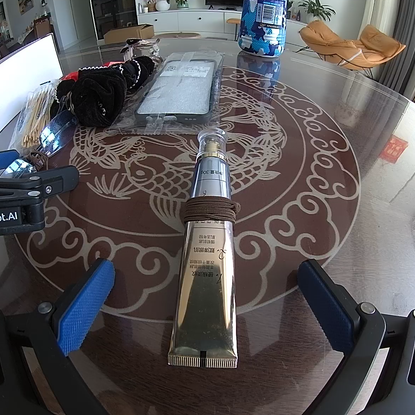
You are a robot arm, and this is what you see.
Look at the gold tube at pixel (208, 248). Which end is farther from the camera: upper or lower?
The upper end

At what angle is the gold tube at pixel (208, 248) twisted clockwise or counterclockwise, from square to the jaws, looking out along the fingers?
Clockwise by 3 deg

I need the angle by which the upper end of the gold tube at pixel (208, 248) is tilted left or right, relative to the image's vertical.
Right by 2 deg

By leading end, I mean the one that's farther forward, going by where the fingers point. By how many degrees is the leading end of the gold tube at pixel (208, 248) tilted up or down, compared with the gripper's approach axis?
Up by 50 deg

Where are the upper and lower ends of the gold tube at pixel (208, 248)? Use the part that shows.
(212, 127) and (204, 368)

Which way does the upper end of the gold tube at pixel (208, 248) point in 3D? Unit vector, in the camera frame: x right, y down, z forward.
x=0.03, y=-0.92, z=0.39

